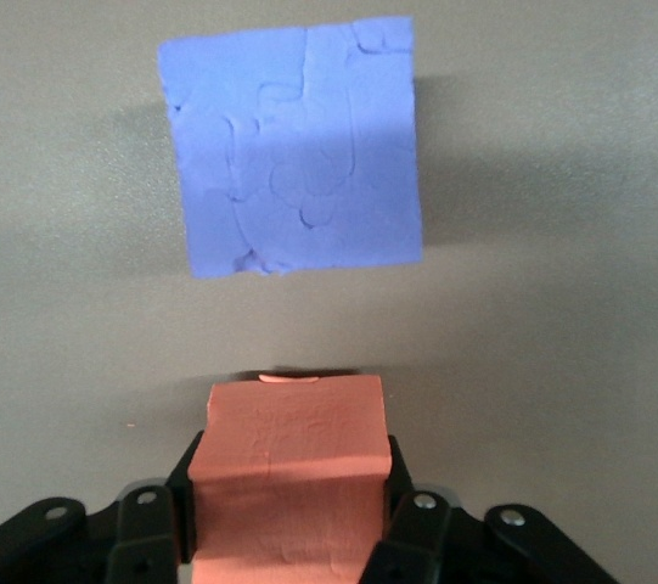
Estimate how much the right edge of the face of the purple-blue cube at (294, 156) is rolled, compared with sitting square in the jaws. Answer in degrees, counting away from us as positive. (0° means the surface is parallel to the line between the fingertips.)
2

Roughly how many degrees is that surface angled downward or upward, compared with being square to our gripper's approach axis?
Downward by 10°

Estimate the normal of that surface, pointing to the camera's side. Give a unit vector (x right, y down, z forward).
(0.04, 0.24, -0.97)

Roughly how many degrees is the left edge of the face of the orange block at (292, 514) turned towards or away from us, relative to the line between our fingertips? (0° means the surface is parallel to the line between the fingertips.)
Towards us by 5°

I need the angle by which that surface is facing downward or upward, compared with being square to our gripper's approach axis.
Downward by 4°

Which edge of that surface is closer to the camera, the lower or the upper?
The upper edge

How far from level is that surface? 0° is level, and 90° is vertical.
7°

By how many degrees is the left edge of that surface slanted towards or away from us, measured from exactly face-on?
Towards us by 1°

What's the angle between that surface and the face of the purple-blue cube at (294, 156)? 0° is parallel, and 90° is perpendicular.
6°

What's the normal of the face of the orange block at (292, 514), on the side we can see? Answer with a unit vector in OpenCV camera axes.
(0.09, 0.15, -0.99)

